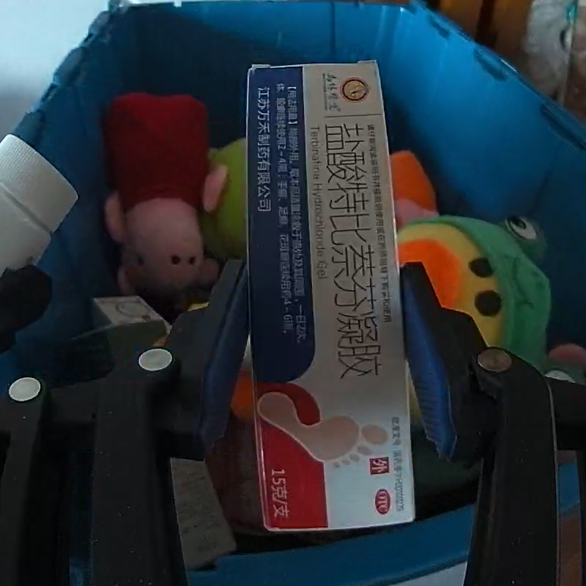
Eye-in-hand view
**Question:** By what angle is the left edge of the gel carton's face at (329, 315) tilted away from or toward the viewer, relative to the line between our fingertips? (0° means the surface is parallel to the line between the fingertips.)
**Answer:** 0 degrees

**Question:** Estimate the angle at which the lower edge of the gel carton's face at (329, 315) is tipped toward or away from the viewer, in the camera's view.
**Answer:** 1 degree toward

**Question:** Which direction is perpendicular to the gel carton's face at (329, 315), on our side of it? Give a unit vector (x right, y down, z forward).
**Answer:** x=-0.07, y=-0.07, z=-1.00

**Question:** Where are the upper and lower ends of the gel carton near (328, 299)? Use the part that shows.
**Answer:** (326, 63) and (330, 531)

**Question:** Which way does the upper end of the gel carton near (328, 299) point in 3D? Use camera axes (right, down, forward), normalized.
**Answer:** x=0.01, y=-1.00, z=0.07

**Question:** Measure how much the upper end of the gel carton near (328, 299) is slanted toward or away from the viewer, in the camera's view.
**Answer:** 4 degrees away

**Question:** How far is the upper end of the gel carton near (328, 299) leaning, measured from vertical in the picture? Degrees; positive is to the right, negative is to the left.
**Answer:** -1

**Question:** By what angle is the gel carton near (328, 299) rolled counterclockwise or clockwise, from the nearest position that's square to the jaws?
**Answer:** 1 degree CCW

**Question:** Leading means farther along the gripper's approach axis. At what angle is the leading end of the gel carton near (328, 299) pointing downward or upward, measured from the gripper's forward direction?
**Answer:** 54 degrees up

